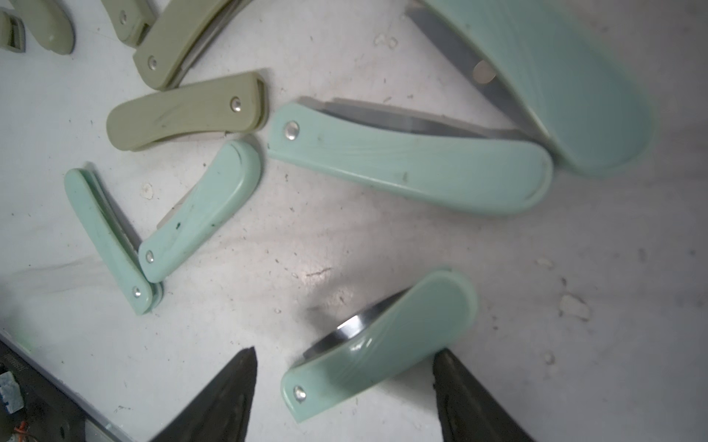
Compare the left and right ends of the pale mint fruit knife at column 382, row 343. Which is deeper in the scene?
the left end
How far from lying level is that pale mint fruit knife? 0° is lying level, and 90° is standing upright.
1 degree
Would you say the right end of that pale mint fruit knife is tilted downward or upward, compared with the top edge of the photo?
upward
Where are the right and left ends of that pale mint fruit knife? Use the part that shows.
column 473, row 286 and column 284, row 403
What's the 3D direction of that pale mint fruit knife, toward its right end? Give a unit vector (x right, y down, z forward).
[0.73, -0.60, -0.31]
